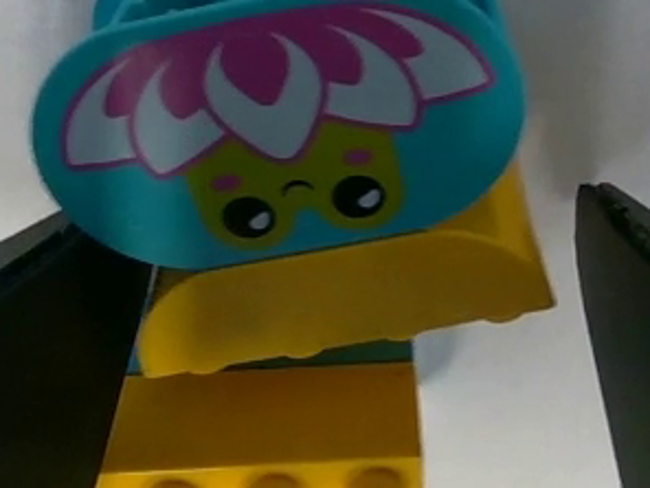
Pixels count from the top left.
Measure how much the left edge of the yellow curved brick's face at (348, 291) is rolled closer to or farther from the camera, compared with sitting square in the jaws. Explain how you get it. Normal (right, down, forward): (-0.02, 0.66, -0.75)
Line between the fingertips: (1.00, 0.02, -0.09)
Result: 4 deg closer
